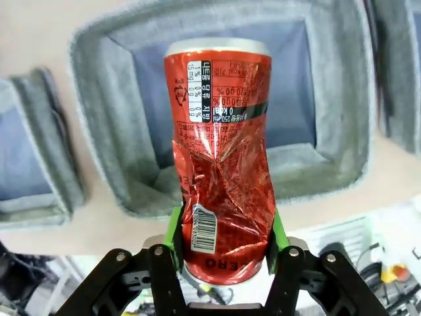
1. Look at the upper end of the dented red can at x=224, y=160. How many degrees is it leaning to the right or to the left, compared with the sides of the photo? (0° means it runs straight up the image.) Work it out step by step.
Ends: upper x=214, y=37; lower x=232, y=284
Result: Left by 4 deg
